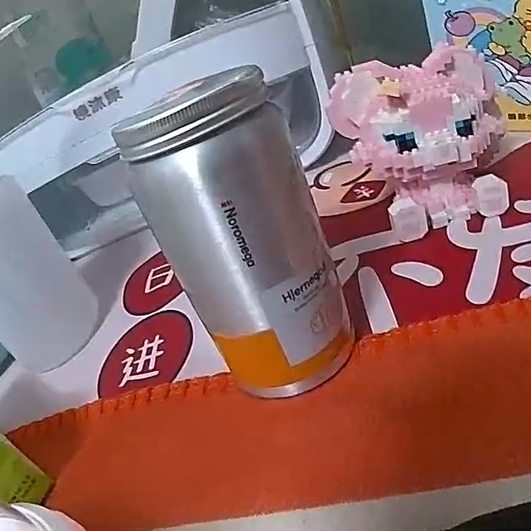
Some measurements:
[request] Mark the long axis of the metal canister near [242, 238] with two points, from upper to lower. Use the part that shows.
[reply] [175, 90] and [313, 387]
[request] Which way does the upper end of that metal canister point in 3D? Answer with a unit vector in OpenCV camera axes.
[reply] (-0.38, -0.82, -0.43)
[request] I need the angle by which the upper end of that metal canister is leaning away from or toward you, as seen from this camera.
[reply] 24° toward me.
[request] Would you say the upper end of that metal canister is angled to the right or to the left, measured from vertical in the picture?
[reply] To the left.
